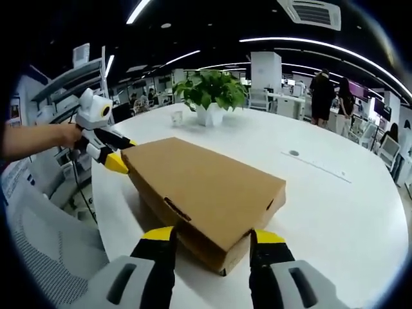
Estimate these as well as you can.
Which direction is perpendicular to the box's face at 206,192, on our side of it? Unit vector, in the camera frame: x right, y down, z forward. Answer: [-0.05, -0.87, -0.49]
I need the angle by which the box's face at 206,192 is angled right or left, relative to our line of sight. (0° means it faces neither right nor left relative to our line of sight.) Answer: left by 4°
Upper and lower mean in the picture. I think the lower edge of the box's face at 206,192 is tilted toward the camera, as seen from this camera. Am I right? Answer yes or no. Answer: yes
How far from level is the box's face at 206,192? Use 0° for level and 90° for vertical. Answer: 2°
